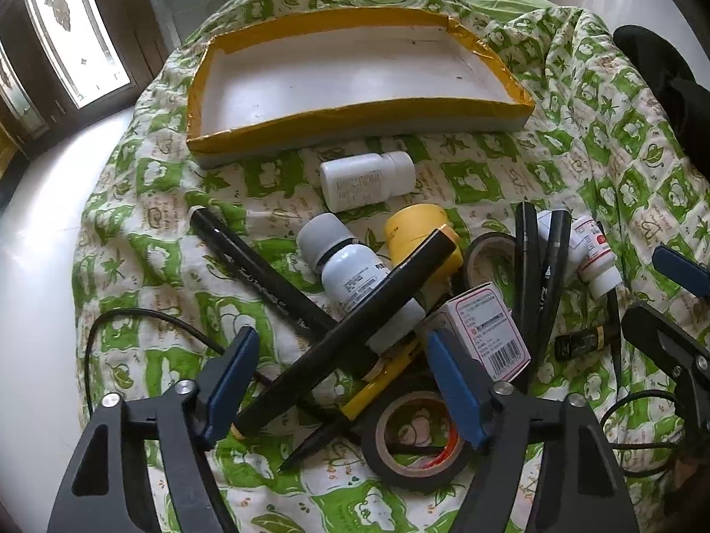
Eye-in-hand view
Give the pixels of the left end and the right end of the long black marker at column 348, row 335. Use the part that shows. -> column 236, row 429 and column 452, row 230
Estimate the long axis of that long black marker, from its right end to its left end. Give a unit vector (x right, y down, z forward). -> x=-0.72, y=0.69, z=-0.05
